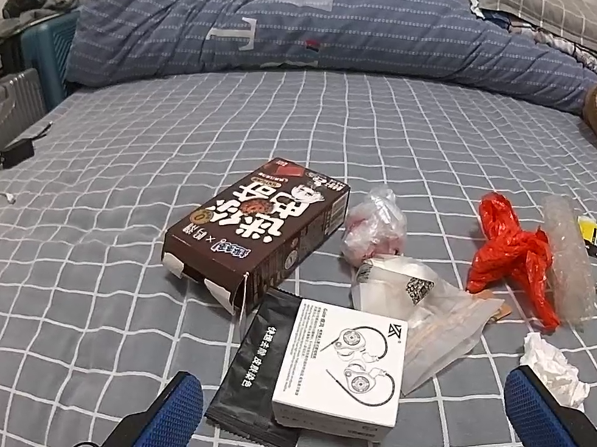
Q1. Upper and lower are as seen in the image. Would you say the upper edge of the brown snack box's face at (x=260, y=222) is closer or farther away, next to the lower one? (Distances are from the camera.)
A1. farther away

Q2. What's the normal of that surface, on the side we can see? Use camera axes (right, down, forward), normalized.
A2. x=0.03, y=-0.78, z=-0.62

